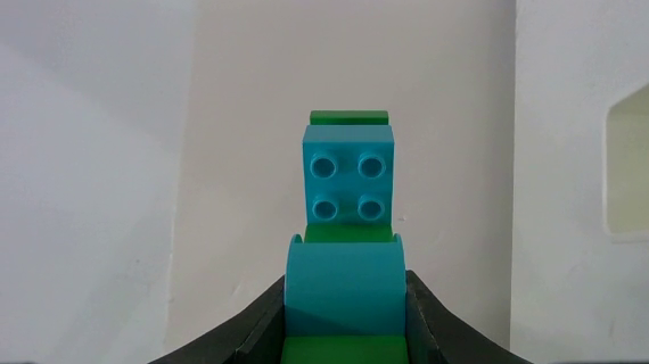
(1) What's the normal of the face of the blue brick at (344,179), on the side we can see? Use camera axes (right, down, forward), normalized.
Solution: [-0.08, 0.27, -0.96]
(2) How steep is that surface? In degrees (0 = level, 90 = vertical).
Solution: 88°
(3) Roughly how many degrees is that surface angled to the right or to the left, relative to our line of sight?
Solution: 3° to the left
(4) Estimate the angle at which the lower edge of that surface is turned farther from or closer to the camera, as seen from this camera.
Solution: 15° farther from the camera
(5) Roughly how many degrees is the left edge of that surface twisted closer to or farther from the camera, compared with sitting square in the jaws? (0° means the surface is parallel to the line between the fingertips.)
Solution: 0°
